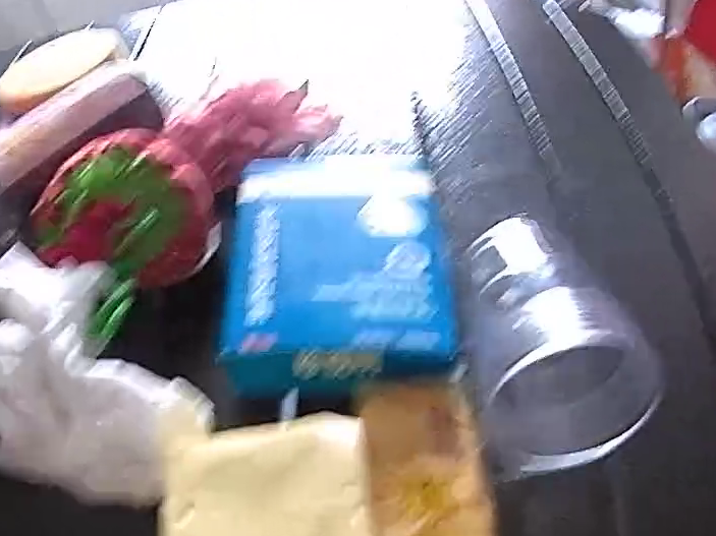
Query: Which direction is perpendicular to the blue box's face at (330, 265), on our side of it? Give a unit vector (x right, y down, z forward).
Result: x=-0.02, y=-0.65, z=-0.76
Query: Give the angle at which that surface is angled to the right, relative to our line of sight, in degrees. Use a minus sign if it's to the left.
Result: -4
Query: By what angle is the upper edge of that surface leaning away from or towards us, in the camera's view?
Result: 41 deg away from us
